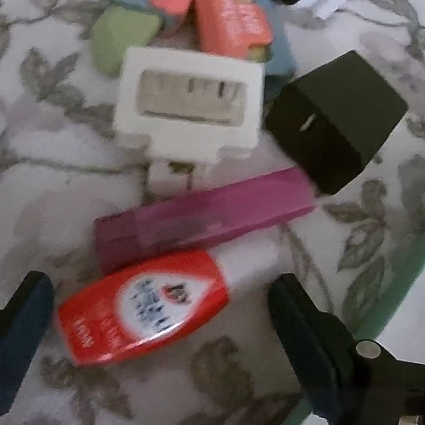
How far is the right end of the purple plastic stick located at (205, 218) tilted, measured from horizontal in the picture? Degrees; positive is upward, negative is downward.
15
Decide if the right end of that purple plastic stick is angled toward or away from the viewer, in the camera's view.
Away.
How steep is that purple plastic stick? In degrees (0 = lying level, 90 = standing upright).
1°.
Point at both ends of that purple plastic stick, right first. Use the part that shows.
(313, 186) and (95, 246)
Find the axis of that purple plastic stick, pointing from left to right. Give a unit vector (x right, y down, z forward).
(0.94, -0.25, 0.24)
